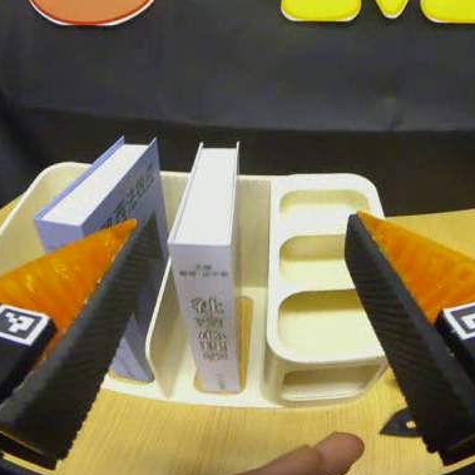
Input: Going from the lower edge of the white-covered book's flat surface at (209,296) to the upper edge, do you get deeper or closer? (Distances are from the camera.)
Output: Closer
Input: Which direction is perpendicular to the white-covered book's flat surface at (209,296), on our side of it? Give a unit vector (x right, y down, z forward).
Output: x=-0.02, y=0.57, z=-0.82
